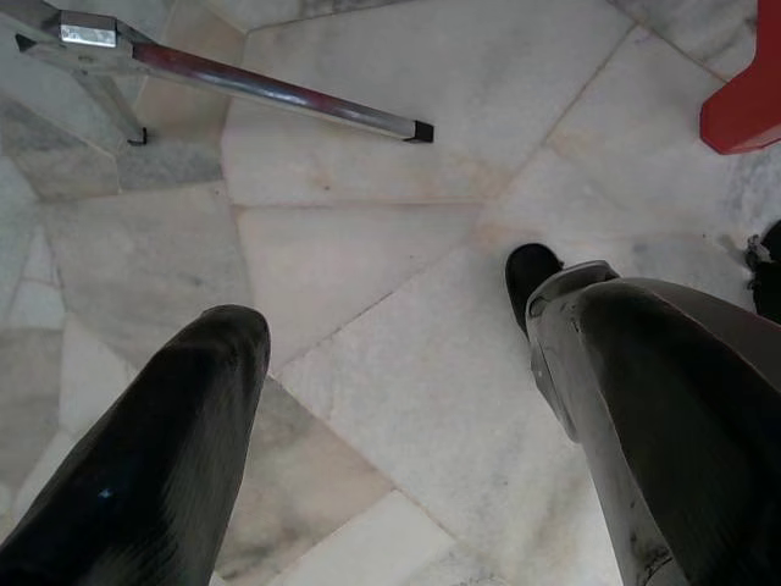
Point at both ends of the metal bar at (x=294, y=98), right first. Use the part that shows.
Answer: (x=433, y=136) and (x=133, y=53)
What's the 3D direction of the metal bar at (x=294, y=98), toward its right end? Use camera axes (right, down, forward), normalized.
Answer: x=0.70, y=-0.05, z=0.71
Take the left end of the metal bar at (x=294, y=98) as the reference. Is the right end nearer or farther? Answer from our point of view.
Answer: Farther.
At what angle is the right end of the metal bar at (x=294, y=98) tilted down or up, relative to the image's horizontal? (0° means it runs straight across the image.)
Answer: 16 degrees down.
